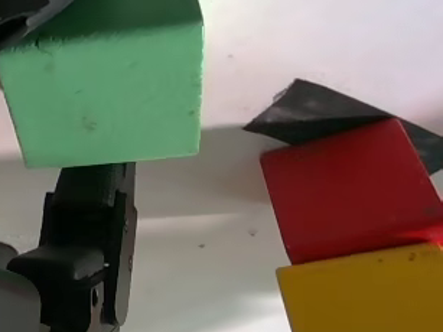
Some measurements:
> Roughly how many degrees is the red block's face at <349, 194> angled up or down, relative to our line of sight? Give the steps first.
Normal (right, down, forward): (-0.32, -0.56, -0.77)
Result: 32 degrees up.
